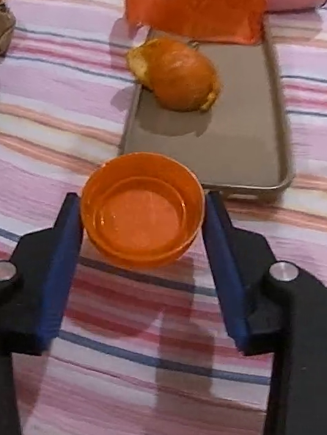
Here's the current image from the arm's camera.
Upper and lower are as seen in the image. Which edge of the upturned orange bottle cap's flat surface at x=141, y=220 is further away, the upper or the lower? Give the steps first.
Normal (right, down, forward): [0.01, -0.41, -0.91]
Result: Upper
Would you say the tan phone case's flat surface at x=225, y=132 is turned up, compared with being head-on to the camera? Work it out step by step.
Normal (right, down, forward): [0.04, -0.49, -0.87]
Result: Yes
